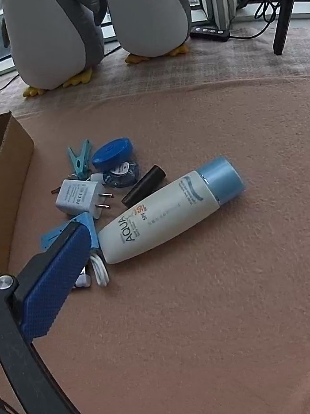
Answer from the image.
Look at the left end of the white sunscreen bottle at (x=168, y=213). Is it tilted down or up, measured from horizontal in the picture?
Down
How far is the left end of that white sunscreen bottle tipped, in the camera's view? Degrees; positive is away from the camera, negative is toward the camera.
5
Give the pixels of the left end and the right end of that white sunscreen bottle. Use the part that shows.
(x=102, y=255) and (x=234, y=168)
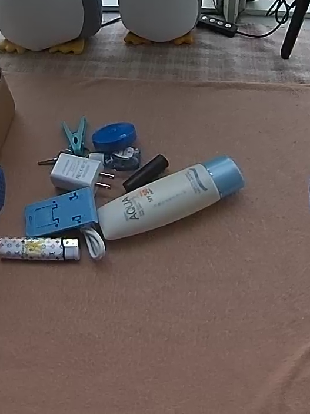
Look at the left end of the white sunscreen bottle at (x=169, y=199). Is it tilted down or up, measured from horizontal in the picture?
Down
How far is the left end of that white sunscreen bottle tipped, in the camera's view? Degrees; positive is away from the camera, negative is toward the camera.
-7
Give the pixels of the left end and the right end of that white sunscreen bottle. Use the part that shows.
(x=99, y=226) and (x=238, y=168)
